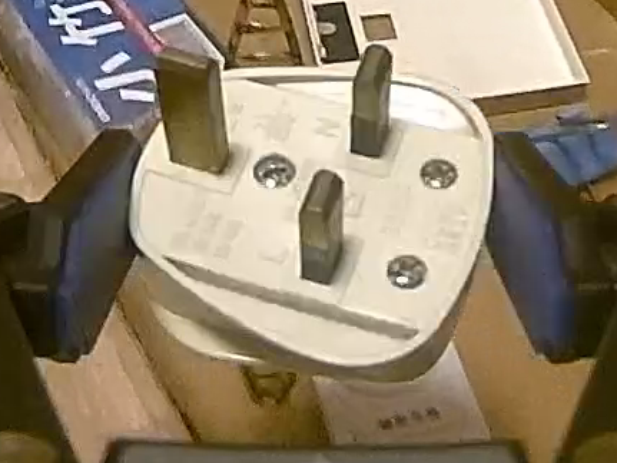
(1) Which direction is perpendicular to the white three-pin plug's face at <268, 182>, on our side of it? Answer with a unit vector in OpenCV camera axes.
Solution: x=-0.03, y=-0.53, z=-0.85
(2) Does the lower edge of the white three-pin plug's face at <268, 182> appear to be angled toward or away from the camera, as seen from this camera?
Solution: toward the camera
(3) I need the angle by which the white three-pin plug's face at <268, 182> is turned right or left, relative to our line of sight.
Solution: left by 4 deg
